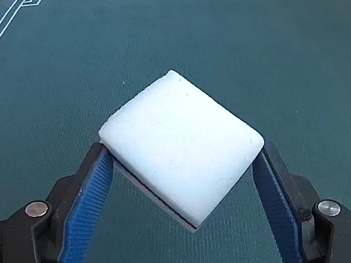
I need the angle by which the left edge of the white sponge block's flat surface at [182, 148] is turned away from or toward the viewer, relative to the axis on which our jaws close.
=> 7° toward the viewer
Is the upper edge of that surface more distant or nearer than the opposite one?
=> More distant
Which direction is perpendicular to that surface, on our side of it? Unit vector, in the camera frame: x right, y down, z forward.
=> x=0.10, y=-0.45, z=-0.89
